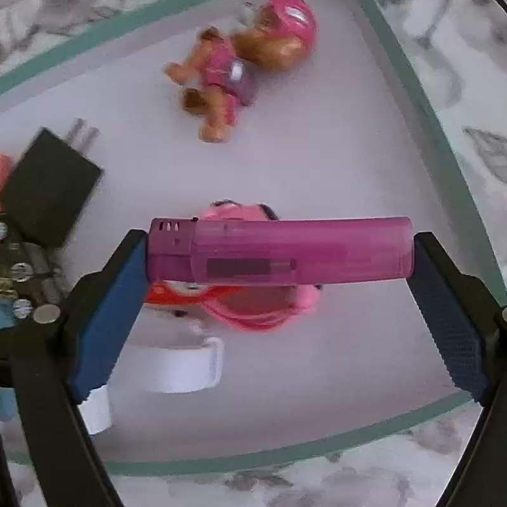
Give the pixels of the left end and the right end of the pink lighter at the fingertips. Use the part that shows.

147,249 and 413,249

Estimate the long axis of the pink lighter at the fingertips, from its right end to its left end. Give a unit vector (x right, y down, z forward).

x=-1.00, y=-0.01, z=0.08

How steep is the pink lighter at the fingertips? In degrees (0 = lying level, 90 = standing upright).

6°.

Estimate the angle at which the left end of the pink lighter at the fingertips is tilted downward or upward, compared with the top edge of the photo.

0°.

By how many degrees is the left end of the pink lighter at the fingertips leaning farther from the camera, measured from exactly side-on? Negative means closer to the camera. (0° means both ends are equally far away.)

1

